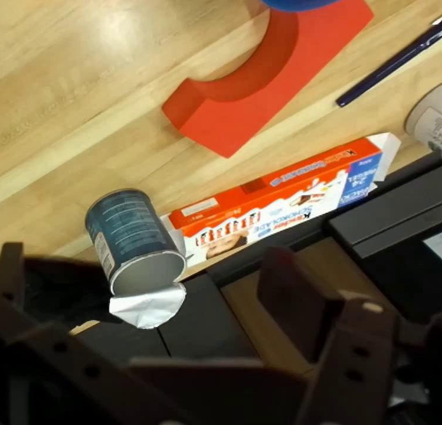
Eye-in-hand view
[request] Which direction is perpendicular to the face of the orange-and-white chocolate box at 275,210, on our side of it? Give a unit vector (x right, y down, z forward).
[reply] [0.47, 0.68, -0.56]
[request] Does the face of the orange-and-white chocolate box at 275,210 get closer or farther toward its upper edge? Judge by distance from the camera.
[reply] Closer
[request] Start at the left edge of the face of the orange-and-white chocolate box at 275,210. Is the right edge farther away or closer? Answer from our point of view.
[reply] Farther away
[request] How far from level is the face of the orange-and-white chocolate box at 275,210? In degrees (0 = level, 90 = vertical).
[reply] 2°
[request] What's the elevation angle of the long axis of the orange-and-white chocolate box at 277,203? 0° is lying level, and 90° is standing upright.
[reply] 2°
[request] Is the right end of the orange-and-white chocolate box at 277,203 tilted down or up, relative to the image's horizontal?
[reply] Up
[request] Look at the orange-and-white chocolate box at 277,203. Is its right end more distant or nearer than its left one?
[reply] More distant
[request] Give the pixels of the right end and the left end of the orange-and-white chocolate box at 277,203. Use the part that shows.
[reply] 403,148 and 174,247
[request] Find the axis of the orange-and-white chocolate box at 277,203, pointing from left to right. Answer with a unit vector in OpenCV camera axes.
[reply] [0.88, -0.40, 0.26]
